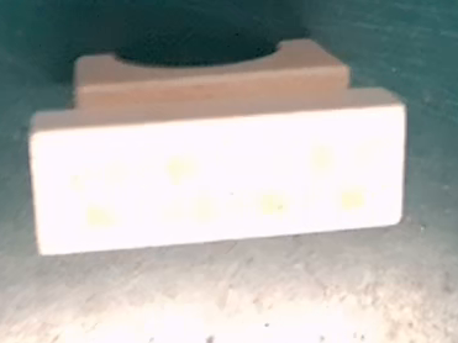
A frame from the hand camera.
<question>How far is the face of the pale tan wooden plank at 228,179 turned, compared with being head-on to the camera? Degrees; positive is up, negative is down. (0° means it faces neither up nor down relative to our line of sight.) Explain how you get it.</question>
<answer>Normal (right, down, forward): x=0.11, y=0.42, z=-0.90
Result: -26</answer>
